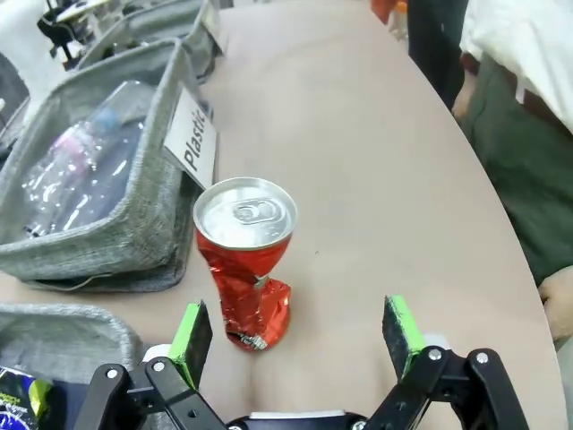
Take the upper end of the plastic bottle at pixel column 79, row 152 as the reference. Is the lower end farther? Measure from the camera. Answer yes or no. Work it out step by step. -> Ends: lower column 19, row 230; upper column 148, row 82
Axis, upper to lower (right, down, forward): (-0.51, 0.77, -0.38)
Result: No.
